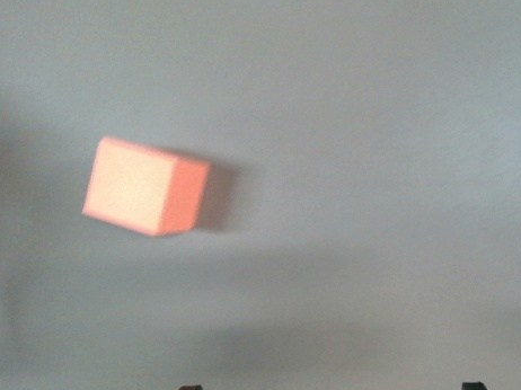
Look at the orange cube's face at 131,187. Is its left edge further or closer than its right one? Further.
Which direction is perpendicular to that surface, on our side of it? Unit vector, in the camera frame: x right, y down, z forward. [-0.30, -0.04, -0.95]
